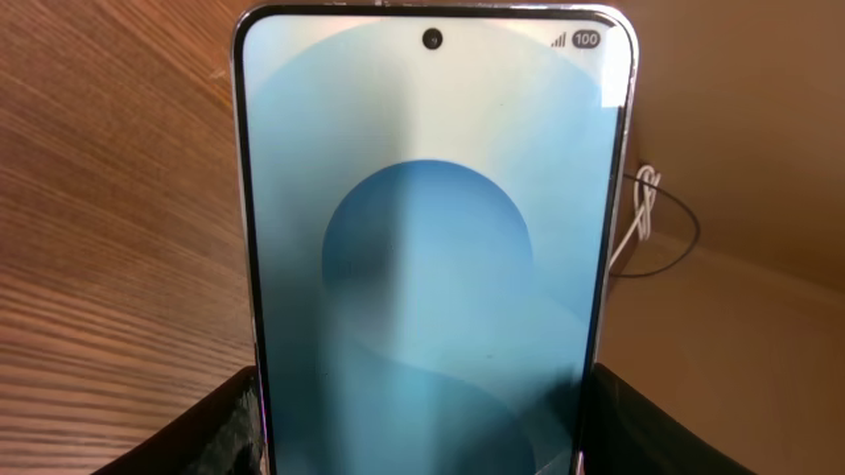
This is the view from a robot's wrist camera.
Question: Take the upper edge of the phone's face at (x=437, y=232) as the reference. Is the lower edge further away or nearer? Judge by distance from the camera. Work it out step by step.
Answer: Normal (right, down, forward): x=0.02, y=0.22, z=-0.98
Result: Further away.

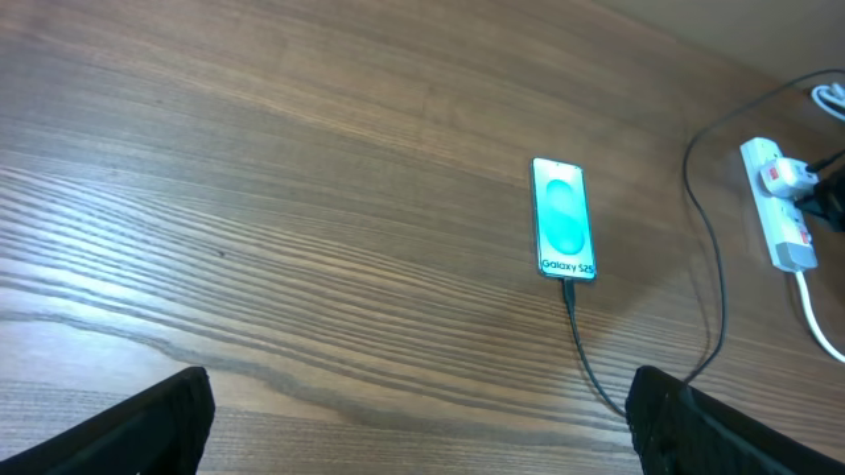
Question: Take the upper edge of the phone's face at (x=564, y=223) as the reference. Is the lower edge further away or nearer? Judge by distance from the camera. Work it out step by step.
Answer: Normal (right, down, forward): x=0.30, y=-0.34, z=-0.89
Result: Nearer.

